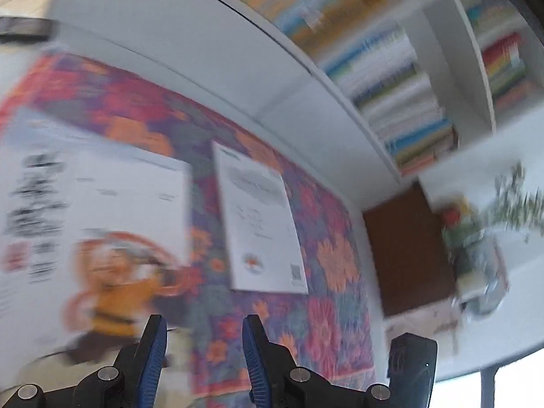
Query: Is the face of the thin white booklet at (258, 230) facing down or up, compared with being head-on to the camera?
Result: Up.
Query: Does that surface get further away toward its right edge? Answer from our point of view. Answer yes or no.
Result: Yes.
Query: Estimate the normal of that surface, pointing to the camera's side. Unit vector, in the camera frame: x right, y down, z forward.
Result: x=0.74, y=-0.44, z=-0.50
